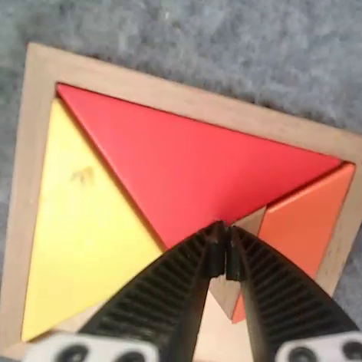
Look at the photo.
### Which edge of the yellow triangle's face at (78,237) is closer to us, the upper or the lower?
upper

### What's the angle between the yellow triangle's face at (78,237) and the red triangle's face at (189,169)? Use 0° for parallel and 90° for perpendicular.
4 degrees

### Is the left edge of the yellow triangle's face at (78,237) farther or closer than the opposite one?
farther

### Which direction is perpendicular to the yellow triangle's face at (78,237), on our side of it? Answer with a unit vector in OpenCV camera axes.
(-0.20, 0.28, -0.94)

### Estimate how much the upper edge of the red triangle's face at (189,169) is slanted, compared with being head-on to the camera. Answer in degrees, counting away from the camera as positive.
-14

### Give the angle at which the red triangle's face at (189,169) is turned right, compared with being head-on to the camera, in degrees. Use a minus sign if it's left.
-7

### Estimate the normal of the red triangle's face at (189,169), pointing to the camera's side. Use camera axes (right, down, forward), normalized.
(-0.14, 0.26, -0.95)

